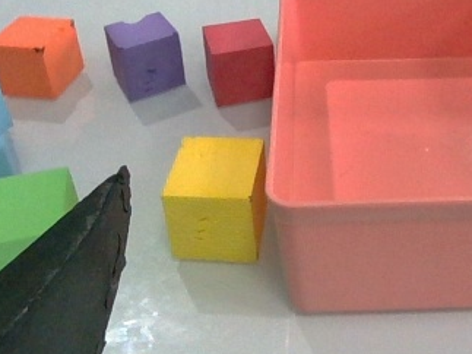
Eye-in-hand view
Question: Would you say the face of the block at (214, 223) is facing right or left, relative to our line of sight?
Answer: left

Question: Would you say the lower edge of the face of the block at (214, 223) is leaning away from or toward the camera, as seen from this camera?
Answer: away

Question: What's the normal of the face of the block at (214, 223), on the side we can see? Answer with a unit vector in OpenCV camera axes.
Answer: [-0.16, 0.68, -0.72]

